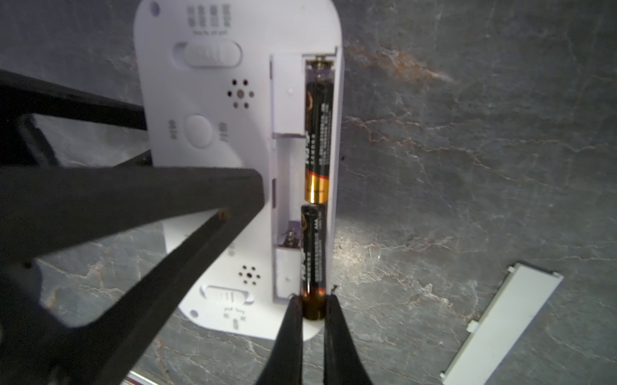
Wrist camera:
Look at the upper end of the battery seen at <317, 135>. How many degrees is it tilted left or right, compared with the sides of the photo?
1° right.

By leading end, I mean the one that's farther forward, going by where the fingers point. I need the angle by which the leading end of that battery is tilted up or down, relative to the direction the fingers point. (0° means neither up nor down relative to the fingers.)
72° up.

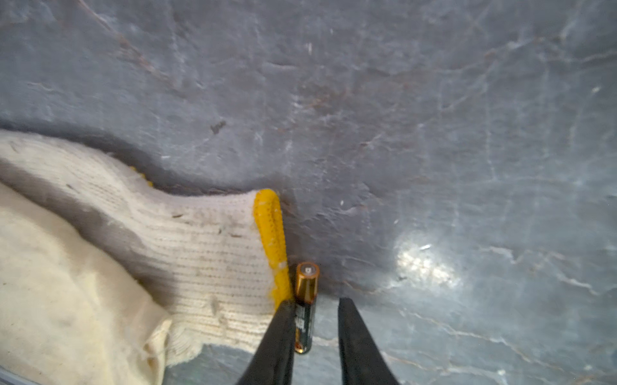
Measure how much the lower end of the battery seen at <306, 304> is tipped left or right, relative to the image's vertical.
4° left.

